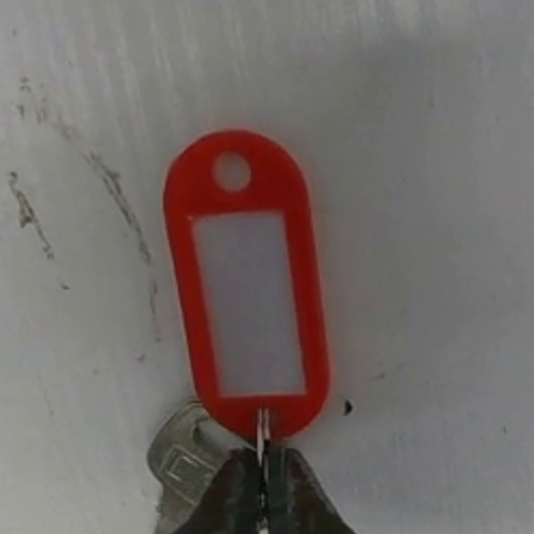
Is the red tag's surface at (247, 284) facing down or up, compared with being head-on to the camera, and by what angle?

Down by 19°.

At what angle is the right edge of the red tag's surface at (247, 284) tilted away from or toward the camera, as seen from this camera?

Toward by 17°.

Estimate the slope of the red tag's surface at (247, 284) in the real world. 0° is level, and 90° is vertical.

1°.

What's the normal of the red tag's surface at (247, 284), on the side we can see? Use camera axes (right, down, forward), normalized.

(-0.26, 0.30, -0.92)

